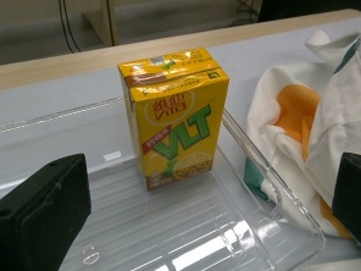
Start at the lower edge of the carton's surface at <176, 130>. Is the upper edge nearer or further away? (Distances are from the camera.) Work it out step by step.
Normal (right, down, forward): [0.36, 0.69, -0.62]
Result: nearer
